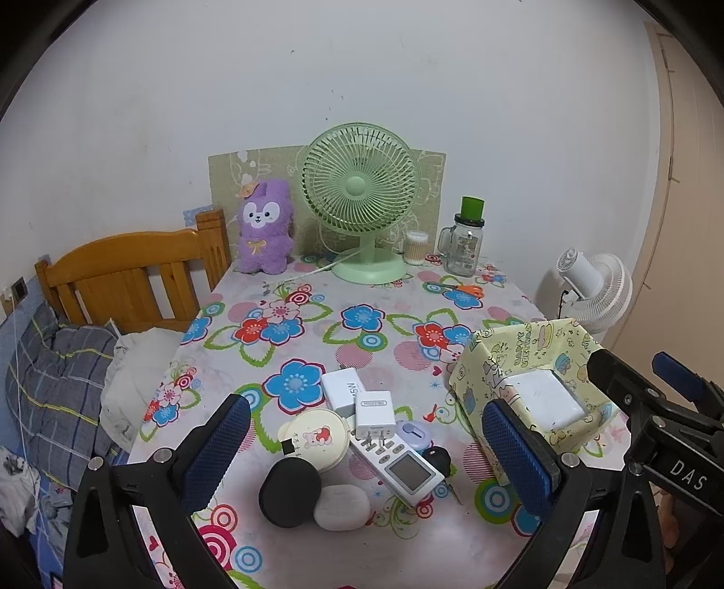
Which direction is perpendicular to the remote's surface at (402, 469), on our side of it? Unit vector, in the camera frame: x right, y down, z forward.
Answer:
x=0.04, y=-0.87, z=-0.49
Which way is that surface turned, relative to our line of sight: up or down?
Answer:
up
